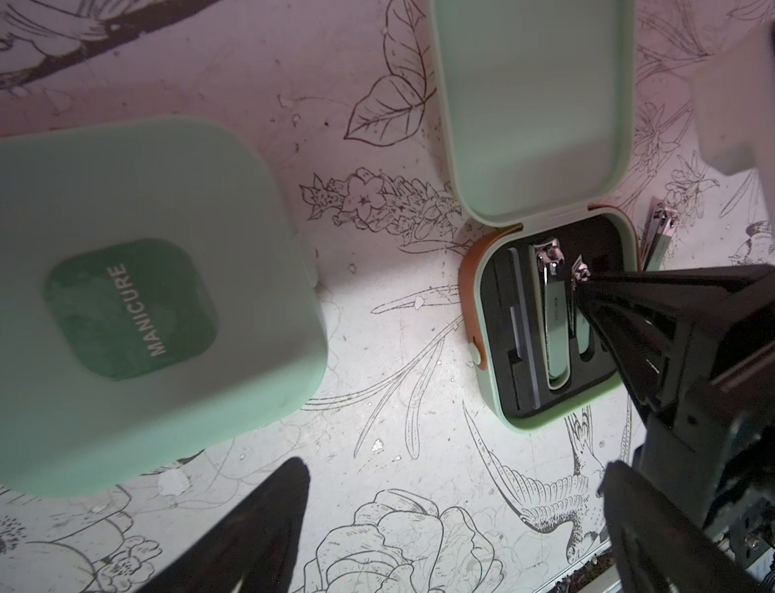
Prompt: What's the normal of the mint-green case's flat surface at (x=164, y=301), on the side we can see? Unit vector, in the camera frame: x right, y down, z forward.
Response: (0.16, 0.18, -0.97)

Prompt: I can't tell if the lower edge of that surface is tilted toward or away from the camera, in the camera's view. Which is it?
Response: away

